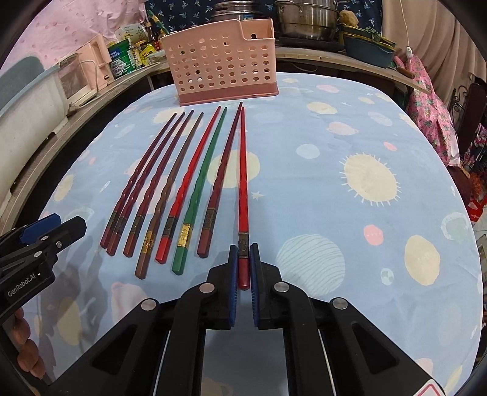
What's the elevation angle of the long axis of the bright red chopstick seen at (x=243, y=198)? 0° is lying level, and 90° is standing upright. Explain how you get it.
Ends: lower (x=244, y=289); upper (x=242, y=107)
Axis, upper to lower (right, down, forward): [0.01, 0.78, -0.62]
Up: [-0.12, -0.61, -0.78]
Result: 1°.

